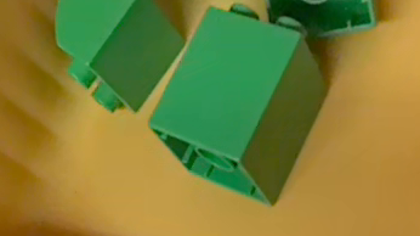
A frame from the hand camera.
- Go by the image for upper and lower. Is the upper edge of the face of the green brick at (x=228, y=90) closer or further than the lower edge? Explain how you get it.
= Normal (right, down, forward): x=-0.37, y=-0.44, z=-0.82
Result: further
